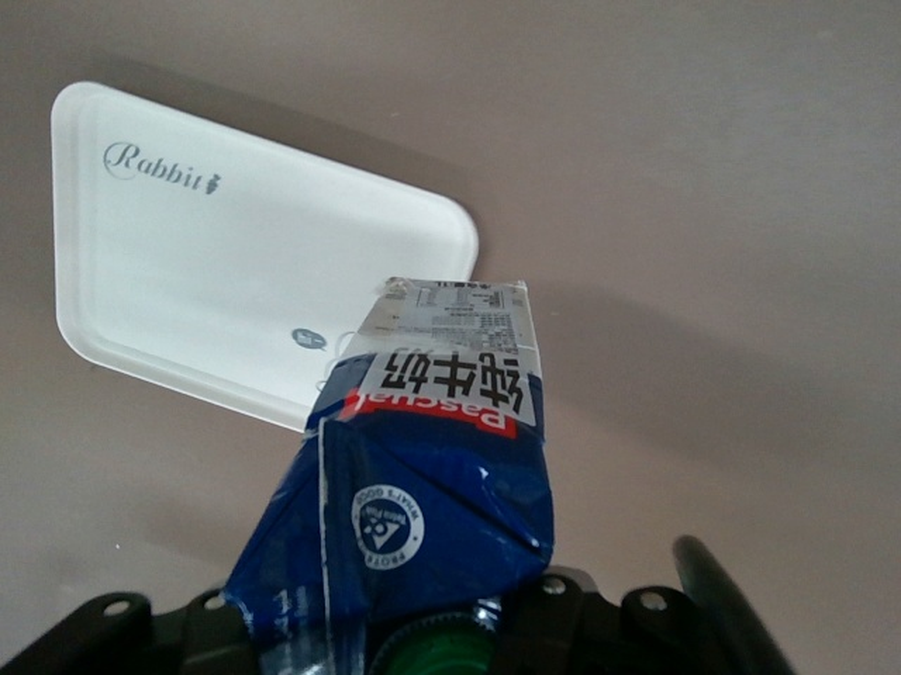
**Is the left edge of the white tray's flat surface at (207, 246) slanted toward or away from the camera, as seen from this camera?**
Away

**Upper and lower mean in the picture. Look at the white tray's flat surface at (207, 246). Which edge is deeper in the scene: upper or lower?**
Lower

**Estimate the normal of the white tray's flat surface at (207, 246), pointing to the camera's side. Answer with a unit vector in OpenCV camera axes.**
(-0.14, 0.39, -0.91)

